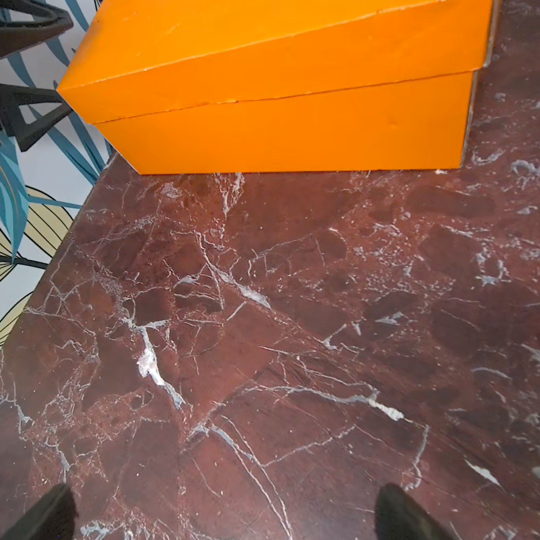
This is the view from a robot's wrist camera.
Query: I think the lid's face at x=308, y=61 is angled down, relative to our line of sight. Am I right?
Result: yes
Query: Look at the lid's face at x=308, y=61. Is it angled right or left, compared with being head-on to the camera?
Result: left
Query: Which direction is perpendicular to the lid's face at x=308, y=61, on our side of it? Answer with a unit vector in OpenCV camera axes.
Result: (-0.32, 0.88, -0.35)
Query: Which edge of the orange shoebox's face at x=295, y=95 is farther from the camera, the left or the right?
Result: left
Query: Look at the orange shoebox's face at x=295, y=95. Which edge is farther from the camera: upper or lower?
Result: lower
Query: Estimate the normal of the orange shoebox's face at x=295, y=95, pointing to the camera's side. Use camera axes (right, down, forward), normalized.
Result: (-0.30, 0.90, -0.32)
